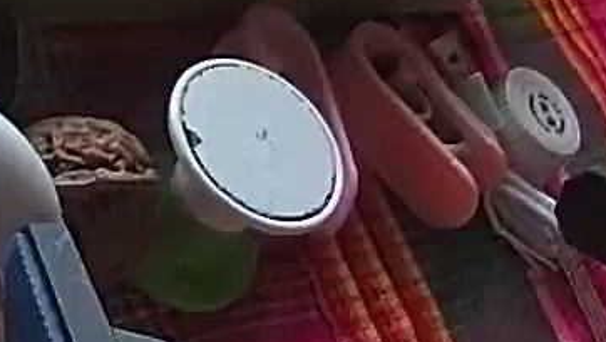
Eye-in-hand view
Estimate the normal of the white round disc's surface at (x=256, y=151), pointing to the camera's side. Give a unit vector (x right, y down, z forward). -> [0.54, -0.53, -0.65]
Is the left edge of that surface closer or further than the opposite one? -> Closer
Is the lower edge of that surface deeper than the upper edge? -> No
